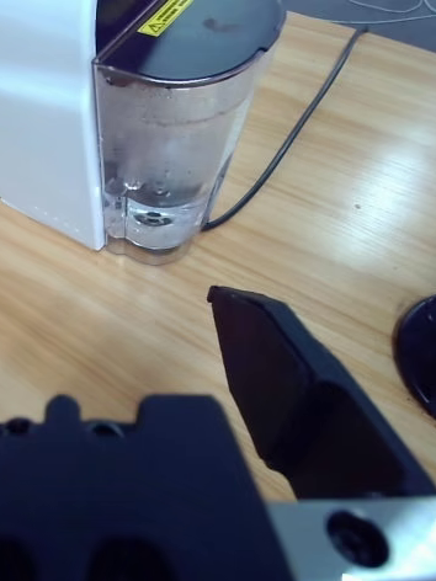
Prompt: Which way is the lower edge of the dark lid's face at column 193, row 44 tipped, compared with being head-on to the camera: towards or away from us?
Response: towards us

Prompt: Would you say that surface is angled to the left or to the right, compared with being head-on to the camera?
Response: to the right

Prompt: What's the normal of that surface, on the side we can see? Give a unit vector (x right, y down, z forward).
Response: x=0.23, y=-0.44, z=-0.87

